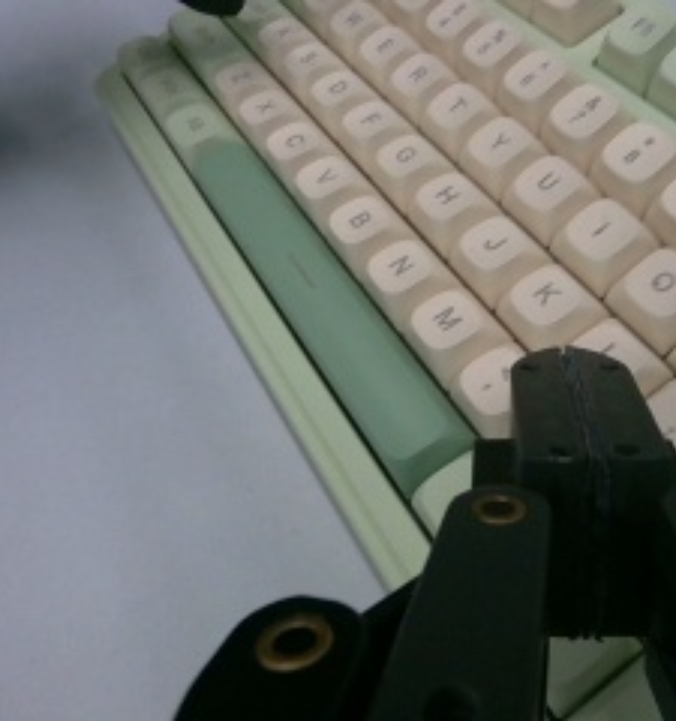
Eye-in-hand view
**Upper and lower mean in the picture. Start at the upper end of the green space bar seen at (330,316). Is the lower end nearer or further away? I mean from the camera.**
Nearer

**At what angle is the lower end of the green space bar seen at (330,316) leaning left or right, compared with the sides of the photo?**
35° right

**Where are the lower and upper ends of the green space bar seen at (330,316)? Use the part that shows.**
(440,471) and (208,143)

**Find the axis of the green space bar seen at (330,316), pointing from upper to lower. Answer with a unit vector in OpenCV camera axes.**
(0.43, 0.66, -0.61)

